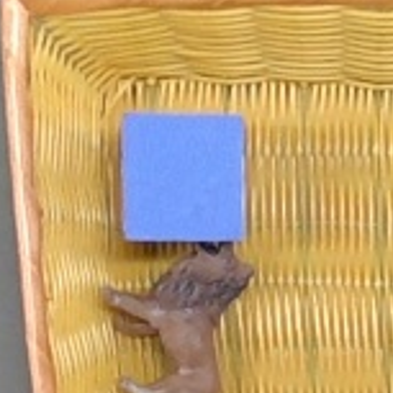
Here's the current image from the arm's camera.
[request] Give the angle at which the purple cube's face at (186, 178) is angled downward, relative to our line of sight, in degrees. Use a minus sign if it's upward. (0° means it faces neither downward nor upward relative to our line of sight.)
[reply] -5
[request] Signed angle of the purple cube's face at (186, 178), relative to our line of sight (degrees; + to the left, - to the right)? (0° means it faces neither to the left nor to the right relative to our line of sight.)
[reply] 5
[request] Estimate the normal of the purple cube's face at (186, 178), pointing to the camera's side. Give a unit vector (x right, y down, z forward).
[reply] (-0.08, -0.08, -0.99)
